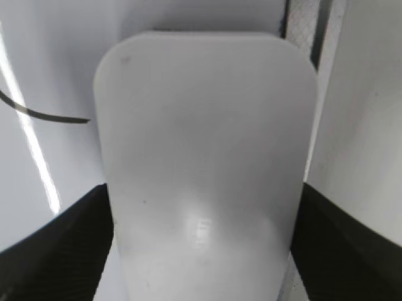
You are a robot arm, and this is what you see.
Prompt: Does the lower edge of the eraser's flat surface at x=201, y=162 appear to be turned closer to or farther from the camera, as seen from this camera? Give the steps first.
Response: Normal (right, down, forward): x=0.00, y=0.47, z=-0.88
Result: Farther.

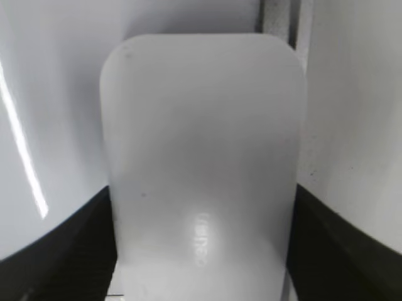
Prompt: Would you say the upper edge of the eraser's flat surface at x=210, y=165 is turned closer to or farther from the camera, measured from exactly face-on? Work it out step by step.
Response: Normal (right, down, forward): x=0.02, y=0.33, z=-0.95
Result: Closer.

